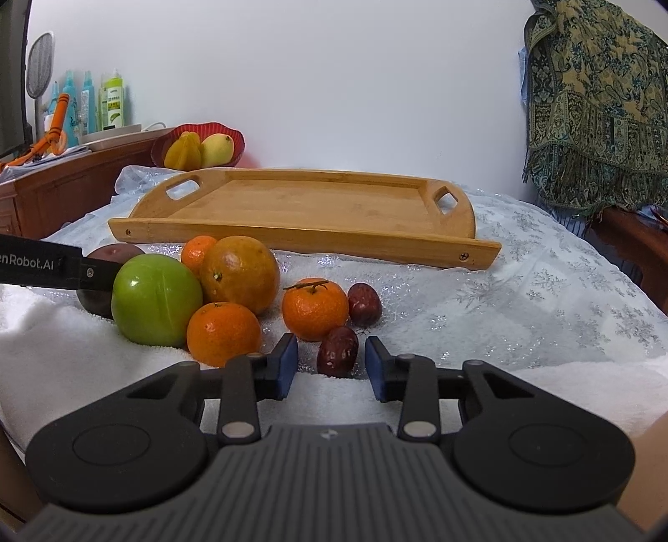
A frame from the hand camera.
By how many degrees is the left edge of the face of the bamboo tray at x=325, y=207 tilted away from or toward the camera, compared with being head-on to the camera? 4° toward
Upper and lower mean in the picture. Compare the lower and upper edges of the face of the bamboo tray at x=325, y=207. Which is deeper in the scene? upper
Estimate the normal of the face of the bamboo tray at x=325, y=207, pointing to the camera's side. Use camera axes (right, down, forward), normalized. x=0.03, y=-0.88, z=-0.47
